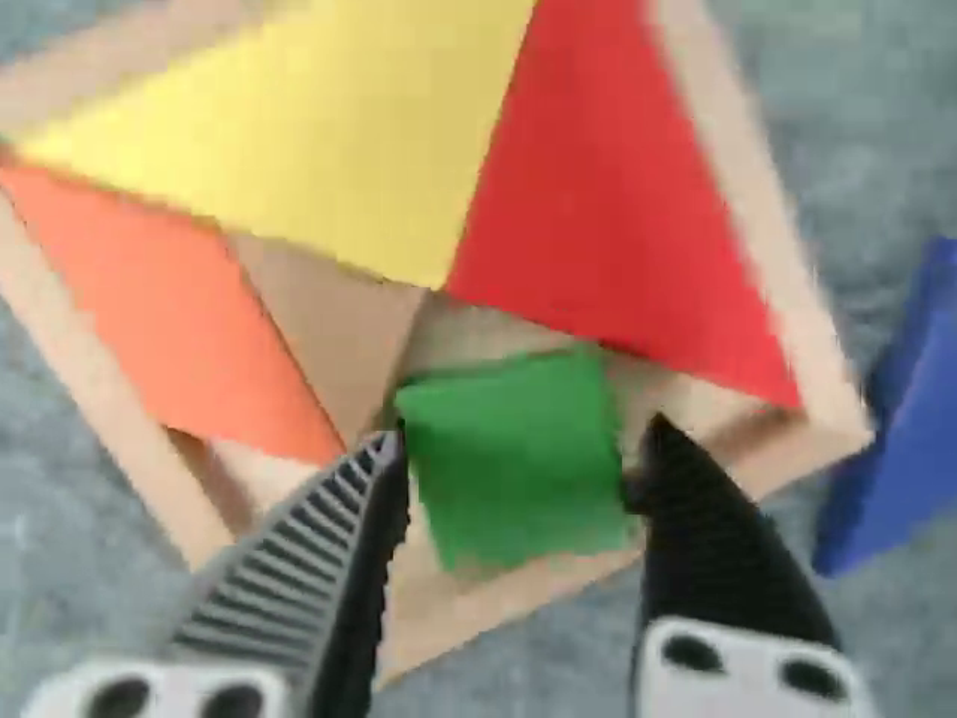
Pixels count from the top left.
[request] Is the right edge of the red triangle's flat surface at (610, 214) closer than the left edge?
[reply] No
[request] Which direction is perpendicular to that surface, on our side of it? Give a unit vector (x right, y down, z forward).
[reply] x=0.09, y=0.29, z=-0.95
